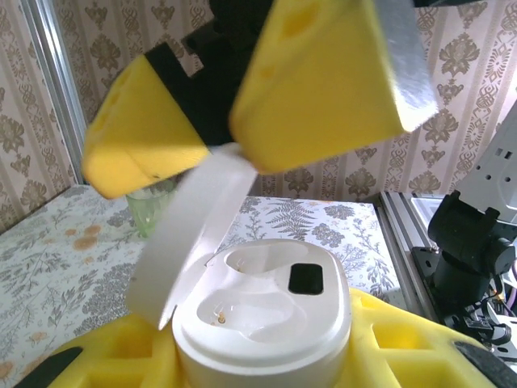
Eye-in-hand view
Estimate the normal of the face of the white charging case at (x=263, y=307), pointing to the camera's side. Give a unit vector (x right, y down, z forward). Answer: x=-0.04, y=-0.95, z=-0.32
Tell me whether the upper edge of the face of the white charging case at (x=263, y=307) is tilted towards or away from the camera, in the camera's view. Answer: away from the camera
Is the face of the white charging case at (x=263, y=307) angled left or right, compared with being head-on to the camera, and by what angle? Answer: left by 3°
